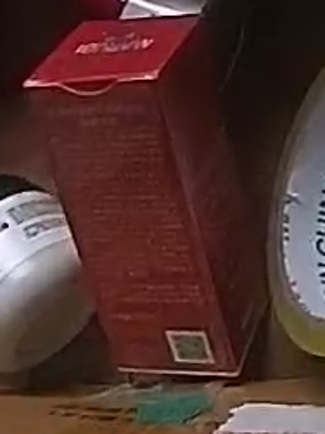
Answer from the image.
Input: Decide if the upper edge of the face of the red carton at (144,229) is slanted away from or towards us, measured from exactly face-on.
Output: towards us
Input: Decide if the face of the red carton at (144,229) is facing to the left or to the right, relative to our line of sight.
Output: to the left
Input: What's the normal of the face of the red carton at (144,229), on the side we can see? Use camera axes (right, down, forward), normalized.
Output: [-0.32, 0.56, -0.77]
